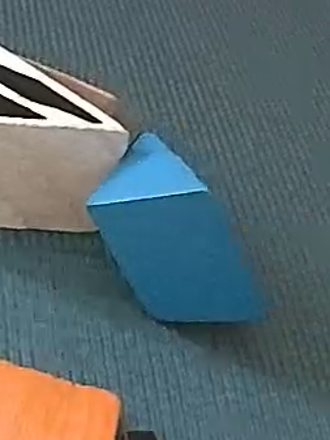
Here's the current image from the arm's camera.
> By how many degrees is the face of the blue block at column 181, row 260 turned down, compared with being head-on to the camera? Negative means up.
35
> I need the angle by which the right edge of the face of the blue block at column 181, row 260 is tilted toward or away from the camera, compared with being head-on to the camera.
toward the camera by 3 deg
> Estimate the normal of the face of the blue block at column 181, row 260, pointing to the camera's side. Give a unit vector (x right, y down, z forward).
x=-0.05, y=0.53, z=-0.85
